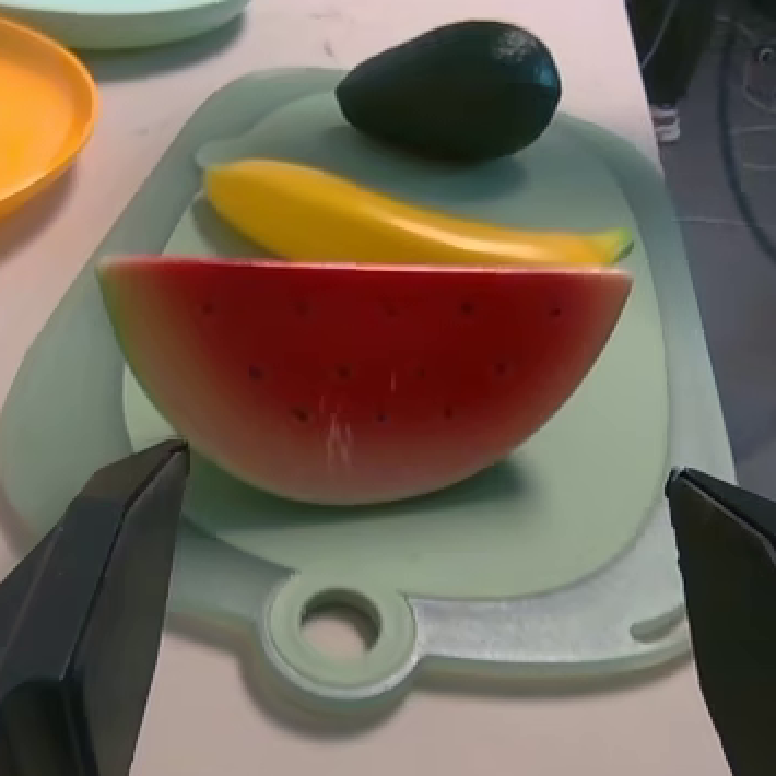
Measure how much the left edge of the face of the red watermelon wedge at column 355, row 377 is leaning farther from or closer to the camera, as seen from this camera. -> Closer to the camera by 15 degrees
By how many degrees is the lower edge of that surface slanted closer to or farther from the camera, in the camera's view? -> Farther from the camera by 20 degrees
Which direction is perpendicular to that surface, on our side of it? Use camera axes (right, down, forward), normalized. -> x=0.27, y=0.34, z=-0.90
